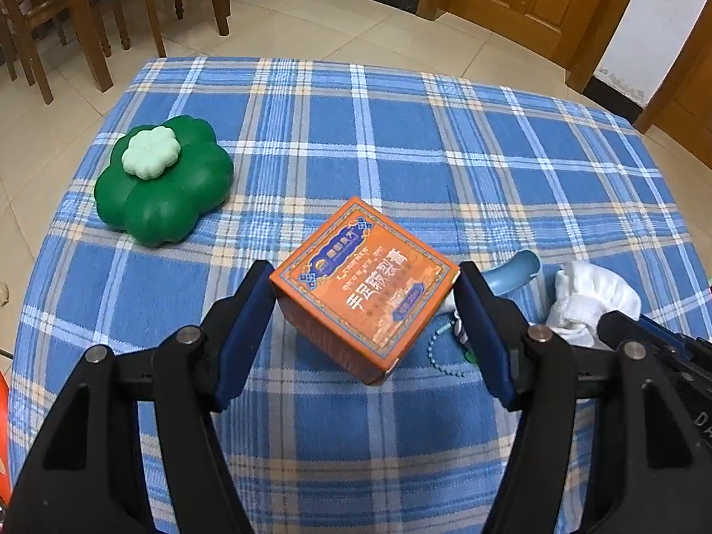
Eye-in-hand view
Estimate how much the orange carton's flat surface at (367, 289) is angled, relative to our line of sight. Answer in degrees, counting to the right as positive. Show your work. Normal (right, down, forward): [0.01, -0.41, -0.91]
Result: 3
